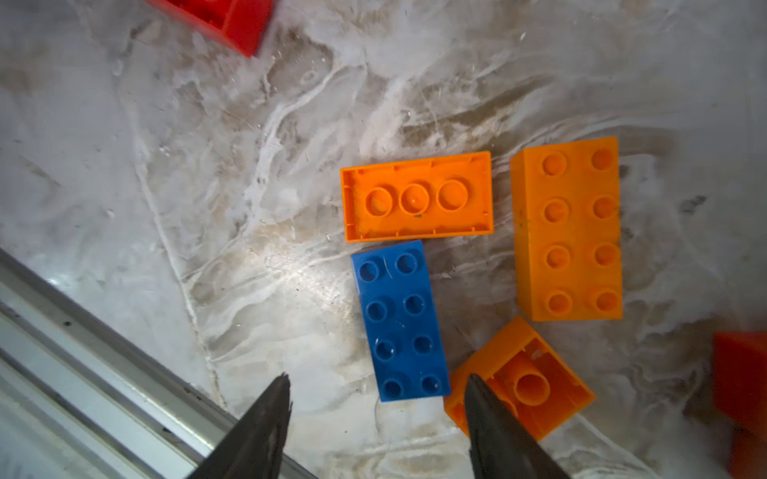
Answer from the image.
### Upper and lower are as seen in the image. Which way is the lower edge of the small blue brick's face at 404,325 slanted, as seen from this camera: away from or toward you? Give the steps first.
Normal (right, down, forward): x=-0.09, y=0.08, z=-0.99
Result: Away from me

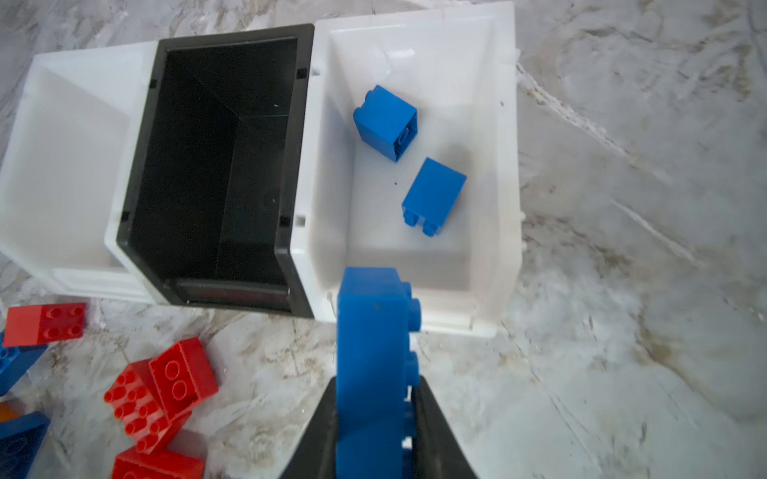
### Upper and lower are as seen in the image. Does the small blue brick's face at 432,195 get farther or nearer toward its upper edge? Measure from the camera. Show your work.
Normal (right, down, forward): x=-0.14, y=-0.17, z=-0.98
Result: Farther

